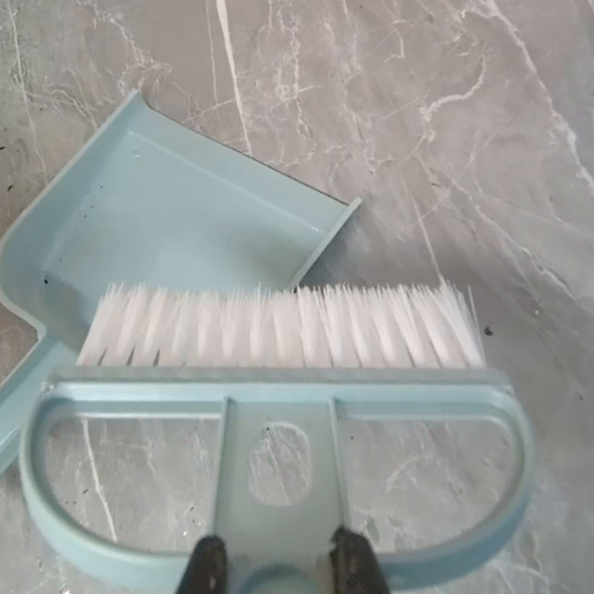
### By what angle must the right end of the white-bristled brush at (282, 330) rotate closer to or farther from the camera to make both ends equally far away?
turn it 2° closer to the camera

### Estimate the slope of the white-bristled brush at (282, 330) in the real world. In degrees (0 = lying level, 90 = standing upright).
11°

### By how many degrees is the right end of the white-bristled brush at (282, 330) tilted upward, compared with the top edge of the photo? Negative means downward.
1

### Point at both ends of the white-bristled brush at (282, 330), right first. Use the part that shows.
(485, 328) and (79, 331)

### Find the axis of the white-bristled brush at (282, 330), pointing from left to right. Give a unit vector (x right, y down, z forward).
(1.00, -0.01, 0.05)

